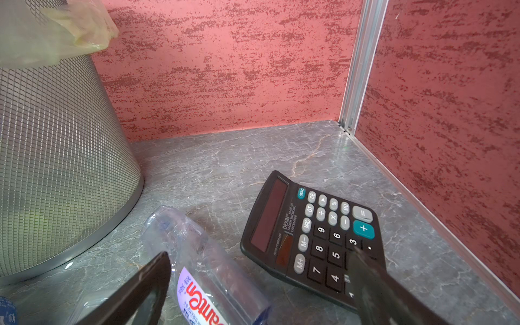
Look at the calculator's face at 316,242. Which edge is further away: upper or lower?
upper
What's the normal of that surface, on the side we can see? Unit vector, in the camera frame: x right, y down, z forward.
x=0.06, y=-0.76, z=-0.65
